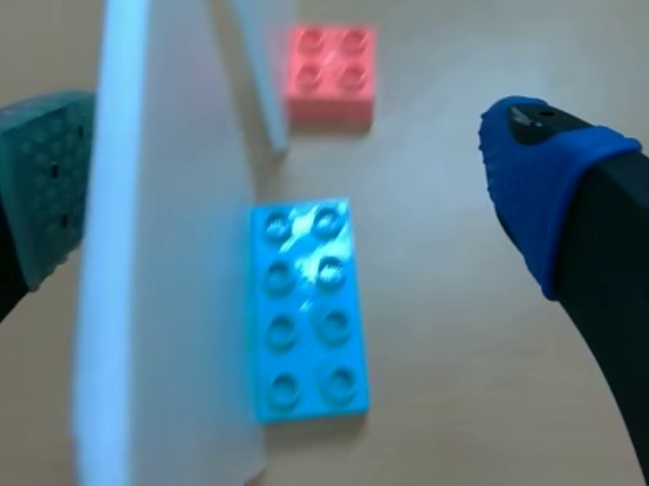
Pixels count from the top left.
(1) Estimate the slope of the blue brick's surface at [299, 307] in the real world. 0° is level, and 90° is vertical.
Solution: 5°
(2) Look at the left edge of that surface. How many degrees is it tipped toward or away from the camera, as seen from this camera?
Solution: away by 2°
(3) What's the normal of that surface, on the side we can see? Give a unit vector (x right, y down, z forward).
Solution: (0.00, -0.21, -0.98)
